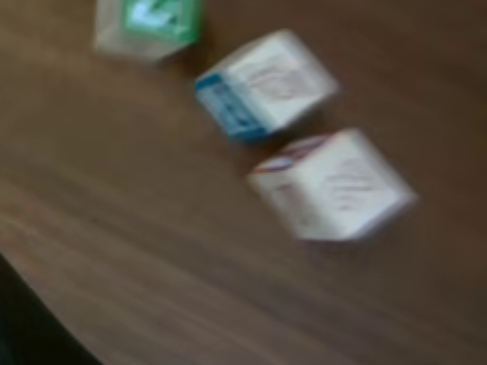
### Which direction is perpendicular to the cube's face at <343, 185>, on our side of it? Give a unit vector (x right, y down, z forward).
[0.46, -0.03, -0.89]

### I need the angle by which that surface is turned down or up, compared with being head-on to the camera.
3 deg up.

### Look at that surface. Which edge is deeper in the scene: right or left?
Right.

